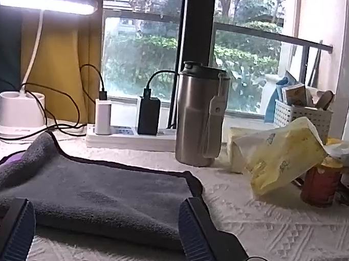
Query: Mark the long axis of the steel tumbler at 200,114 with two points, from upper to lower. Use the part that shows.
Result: 205,63 and 194,166
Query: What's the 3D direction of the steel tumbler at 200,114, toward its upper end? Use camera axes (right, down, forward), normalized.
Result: x=0.10, y=-0.98, z=-0.19
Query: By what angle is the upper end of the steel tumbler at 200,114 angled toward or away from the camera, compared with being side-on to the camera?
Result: 8° toward
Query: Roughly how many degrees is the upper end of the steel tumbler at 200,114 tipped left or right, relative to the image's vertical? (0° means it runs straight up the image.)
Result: 6° right
